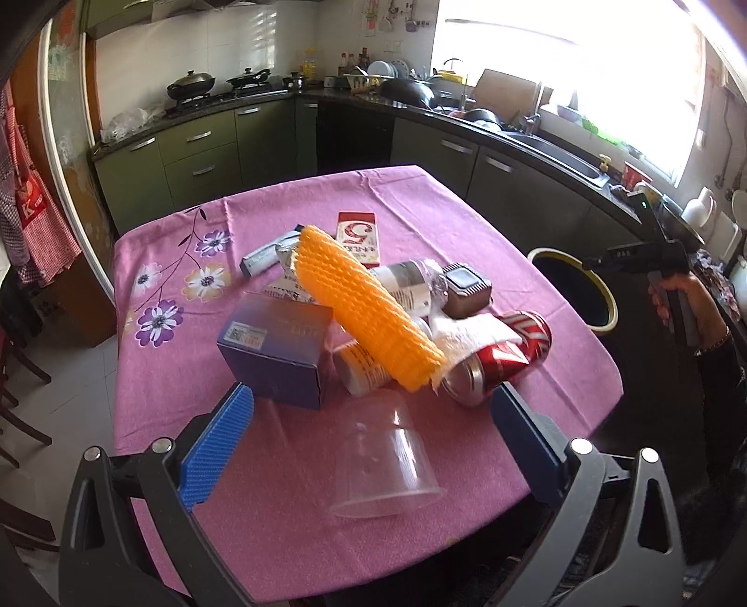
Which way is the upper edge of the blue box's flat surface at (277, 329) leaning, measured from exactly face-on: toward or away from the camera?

Away.

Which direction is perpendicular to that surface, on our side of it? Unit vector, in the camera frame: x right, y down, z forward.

x=0.10, y=-0.67, z=-0.73

